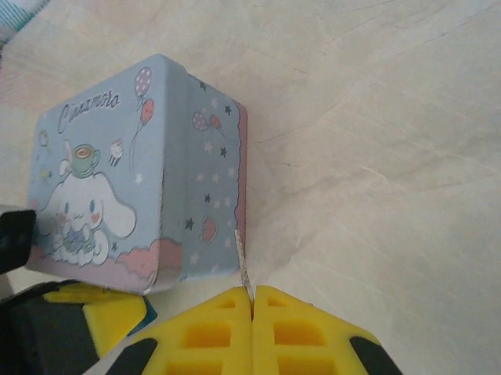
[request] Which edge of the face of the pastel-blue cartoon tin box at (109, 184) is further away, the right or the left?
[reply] Left
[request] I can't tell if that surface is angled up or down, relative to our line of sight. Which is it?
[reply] Up
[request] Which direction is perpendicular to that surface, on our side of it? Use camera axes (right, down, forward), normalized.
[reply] [-0.57, -0.11, -0.81]
